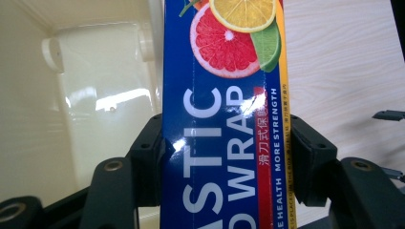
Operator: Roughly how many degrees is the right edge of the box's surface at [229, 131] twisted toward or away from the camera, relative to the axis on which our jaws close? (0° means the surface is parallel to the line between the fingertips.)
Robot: 3° away
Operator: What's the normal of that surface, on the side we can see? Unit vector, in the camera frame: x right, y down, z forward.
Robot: (0.05, -0.14, -0.99)
